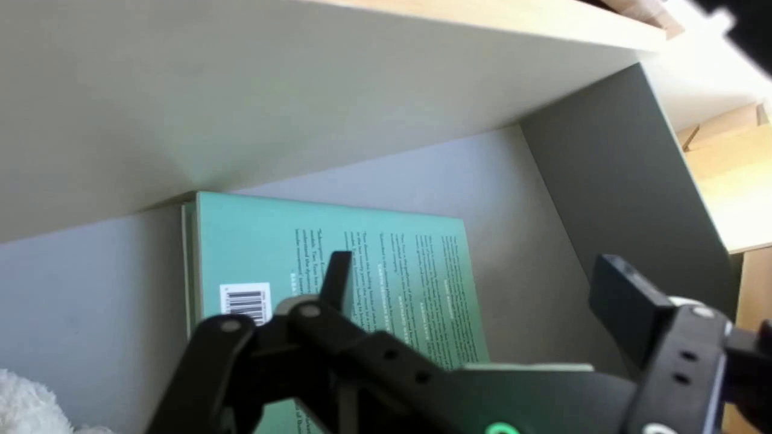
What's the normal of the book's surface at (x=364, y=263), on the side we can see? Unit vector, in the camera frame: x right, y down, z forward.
x=0.67, y=-0.26, z=-0.70

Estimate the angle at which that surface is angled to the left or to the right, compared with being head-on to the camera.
right by 40°

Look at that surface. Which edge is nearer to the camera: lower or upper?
lower

